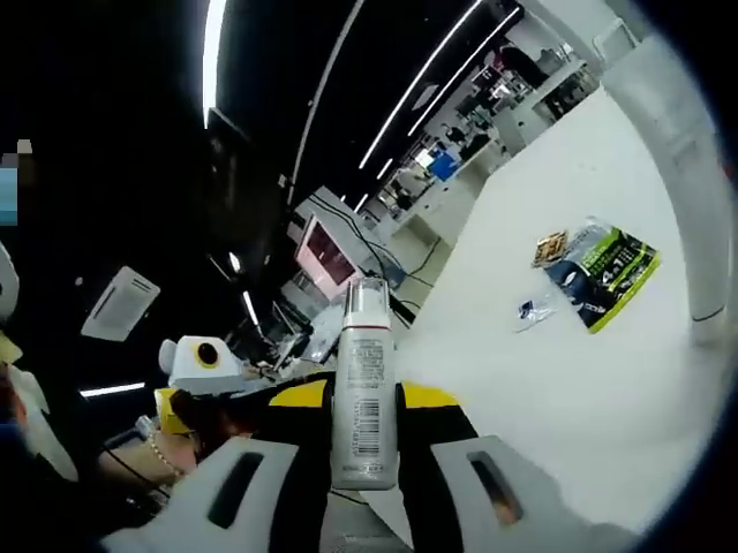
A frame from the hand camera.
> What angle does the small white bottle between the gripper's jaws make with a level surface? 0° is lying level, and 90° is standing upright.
20 degrees.
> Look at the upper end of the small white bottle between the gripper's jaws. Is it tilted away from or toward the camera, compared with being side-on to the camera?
Away.
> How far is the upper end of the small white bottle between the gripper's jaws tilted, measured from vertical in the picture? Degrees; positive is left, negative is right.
-2
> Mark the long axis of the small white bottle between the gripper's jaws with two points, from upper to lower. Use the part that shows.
(x=369, y=278) and (x=361, y=490)
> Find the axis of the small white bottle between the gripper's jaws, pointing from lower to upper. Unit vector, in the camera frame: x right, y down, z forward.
[0.02, -0.65, 0.76]
